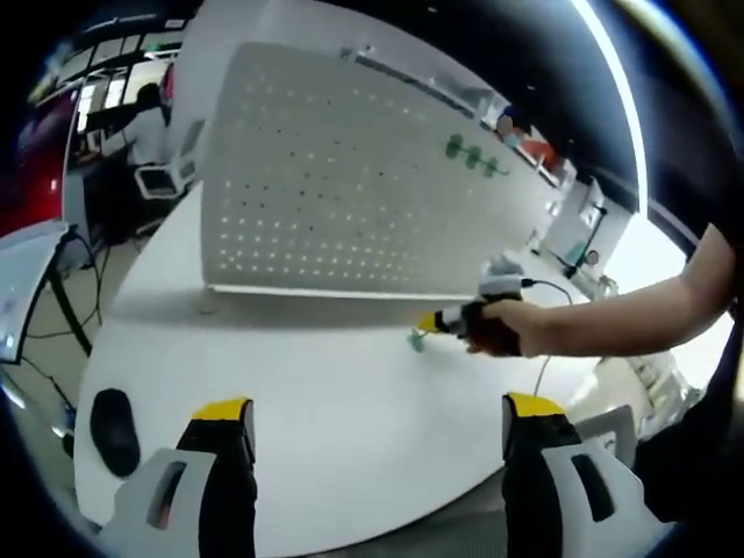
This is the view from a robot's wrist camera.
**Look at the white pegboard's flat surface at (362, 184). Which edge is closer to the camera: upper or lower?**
the upper edge

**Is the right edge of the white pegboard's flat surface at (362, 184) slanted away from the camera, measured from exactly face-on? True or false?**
true

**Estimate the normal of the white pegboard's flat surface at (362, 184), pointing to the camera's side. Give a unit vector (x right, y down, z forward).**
[0.34, 0.60, -0.72]

